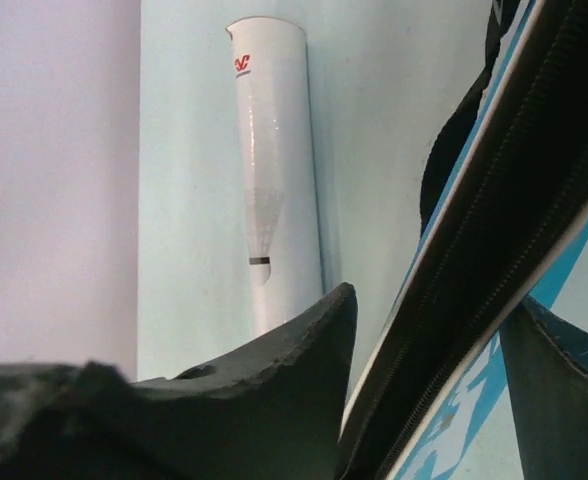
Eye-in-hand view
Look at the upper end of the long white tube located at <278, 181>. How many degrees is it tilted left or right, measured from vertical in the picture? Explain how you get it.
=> Ends: upper <263, 16>; lower <292, 330>
Result: left by 5°
